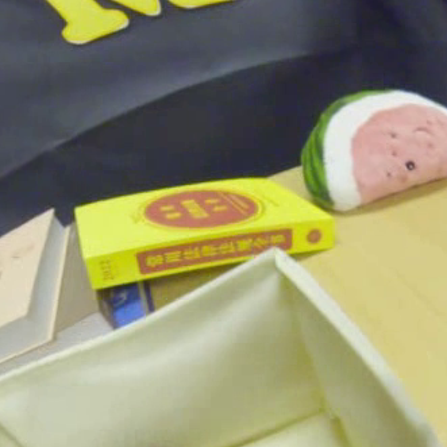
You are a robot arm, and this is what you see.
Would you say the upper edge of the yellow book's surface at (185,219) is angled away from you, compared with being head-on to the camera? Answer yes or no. yes
